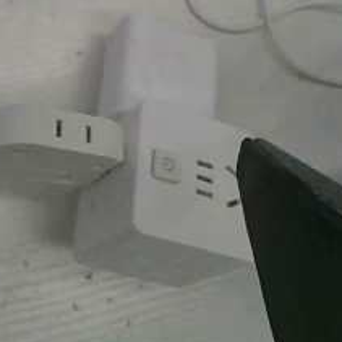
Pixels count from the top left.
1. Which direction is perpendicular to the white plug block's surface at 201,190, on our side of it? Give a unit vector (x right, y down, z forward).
[0.52, -0.31, -0.79]
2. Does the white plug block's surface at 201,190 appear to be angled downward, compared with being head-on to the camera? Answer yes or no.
No
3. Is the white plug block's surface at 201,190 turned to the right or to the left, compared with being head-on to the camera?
Right
